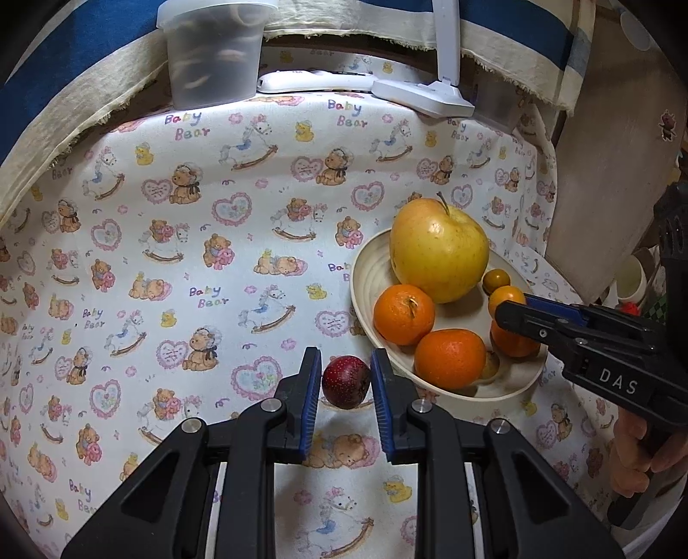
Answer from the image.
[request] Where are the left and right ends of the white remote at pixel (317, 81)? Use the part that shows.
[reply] (257, 84) and (376, 85)
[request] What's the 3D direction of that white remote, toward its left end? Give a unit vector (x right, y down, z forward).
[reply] (-0.85, 0.31, -0.41)
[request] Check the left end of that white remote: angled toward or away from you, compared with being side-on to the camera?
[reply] Toward me.
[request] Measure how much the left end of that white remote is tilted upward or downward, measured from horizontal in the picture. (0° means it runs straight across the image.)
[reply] 0°.
